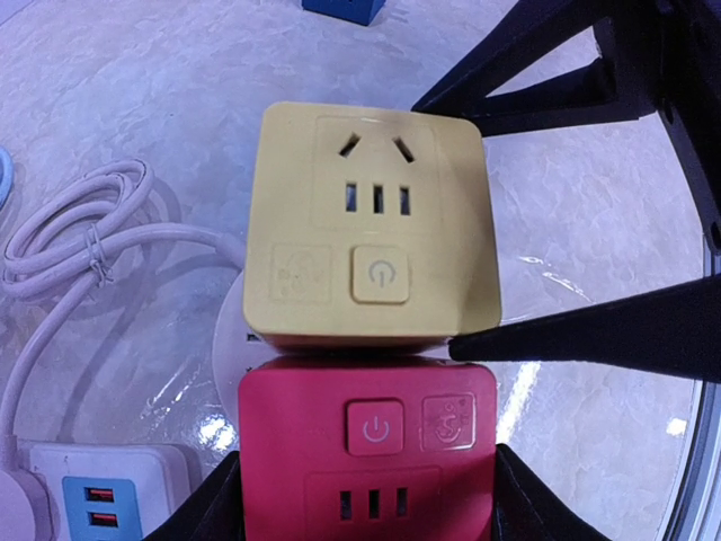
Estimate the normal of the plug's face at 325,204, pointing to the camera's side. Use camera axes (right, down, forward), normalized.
x=0.12, y=-0.26, z=-0.96

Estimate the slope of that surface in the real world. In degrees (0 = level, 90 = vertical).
8 degrees.

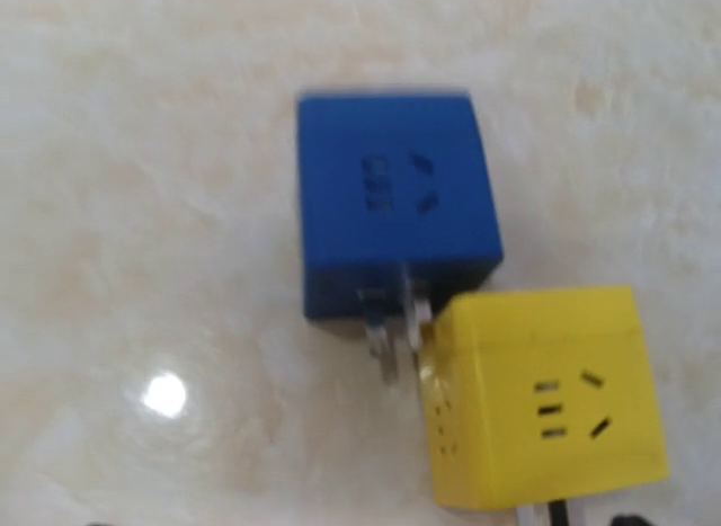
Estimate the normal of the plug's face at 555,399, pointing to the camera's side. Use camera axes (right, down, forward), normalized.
x=0.07, y=-0.34, z=-0.94

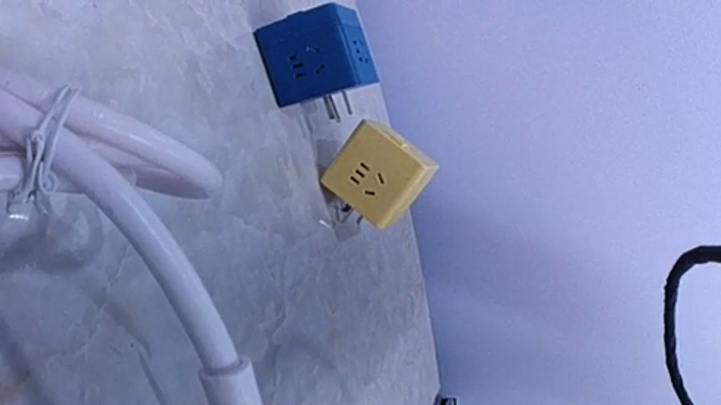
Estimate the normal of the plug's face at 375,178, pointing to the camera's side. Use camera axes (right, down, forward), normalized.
x=-0.20, y=0.11, z=-0.97

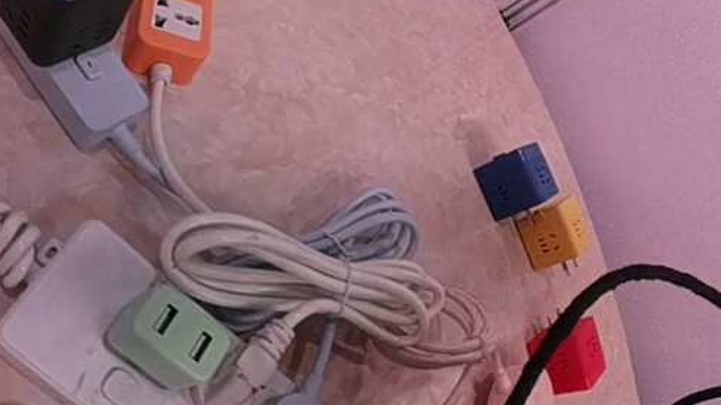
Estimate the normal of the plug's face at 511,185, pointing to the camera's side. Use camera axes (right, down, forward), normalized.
x=-0.61, y=0.24, z=-0.76

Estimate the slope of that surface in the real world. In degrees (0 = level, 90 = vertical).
90 degrees.

